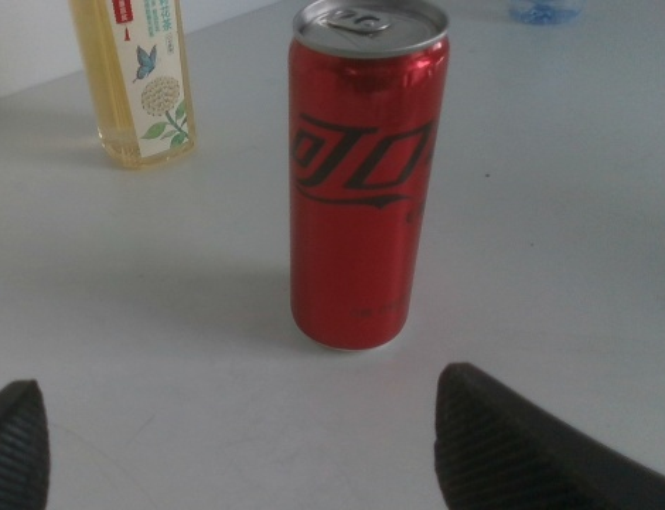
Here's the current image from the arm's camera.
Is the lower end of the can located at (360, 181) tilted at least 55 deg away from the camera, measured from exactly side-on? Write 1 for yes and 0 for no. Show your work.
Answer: Ends: lower (344, 349); upper (378, 0)
Axis, upper to lower (right, down, forward): x=-0.05, y=0.74, z=0.67
Result: 0
